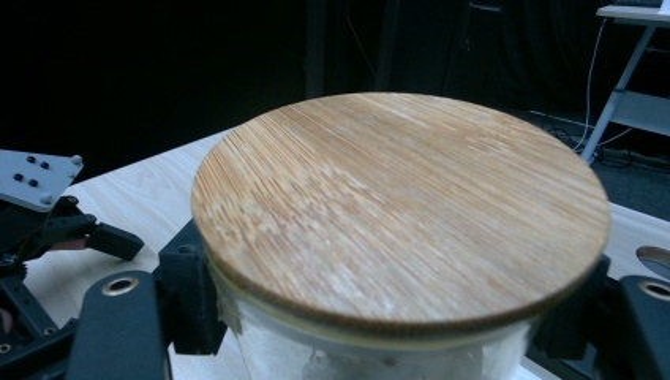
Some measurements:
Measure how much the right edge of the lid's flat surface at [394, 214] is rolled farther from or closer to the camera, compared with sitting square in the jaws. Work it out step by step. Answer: Normal (right, down, forward): [-0.02, -0.79, -0.62]
Line between the fingertips: [1.00, 0.01, 0.01]
Result: closer to the camera by 1°
